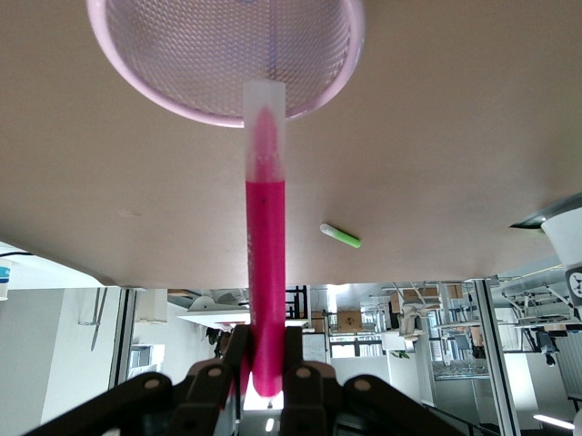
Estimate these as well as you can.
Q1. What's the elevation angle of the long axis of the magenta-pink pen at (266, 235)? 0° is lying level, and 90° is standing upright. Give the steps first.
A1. Ends: lower (268, 396); upper (264, 80)
Axis, upper to lower (right, down, forward): x=-0.01, y=0.96, z=0.28
Up: x=0.03, y=0.94, z=-0.35
Result: 54°

